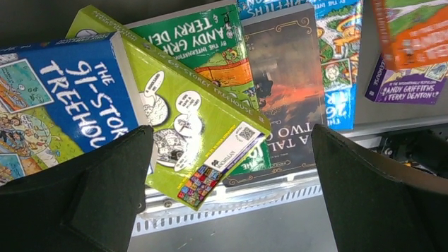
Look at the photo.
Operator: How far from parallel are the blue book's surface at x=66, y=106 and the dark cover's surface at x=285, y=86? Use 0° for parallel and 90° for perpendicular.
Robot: 2 deg
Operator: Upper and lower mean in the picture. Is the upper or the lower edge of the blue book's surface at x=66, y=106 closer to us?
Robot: the upper edge
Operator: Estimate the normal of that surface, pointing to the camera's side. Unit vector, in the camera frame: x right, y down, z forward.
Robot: [0.07, 0.57, -0.82]
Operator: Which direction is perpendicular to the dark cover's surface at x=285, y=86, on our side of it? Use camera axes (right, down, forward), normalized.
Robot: [0.06, 0.59, -0.81]
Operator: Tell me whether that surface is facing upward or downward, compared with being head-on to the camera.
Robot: downward
